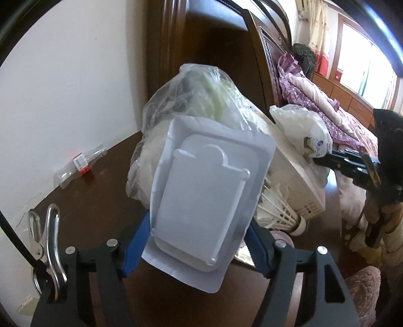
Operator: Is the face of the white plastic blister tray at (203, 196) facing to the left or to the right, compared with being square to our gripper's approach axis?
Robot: Left.
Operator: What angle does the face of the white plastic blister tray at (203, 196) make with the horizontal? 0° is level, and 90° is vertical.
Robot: 42°.
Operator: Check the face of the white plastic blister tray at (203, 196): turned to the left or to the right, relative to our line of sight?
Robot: Left.
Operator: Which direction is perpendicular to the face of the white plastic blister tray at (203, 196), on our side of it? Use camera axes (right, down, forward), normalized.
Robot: (-0.29, -0.18, -0.94)
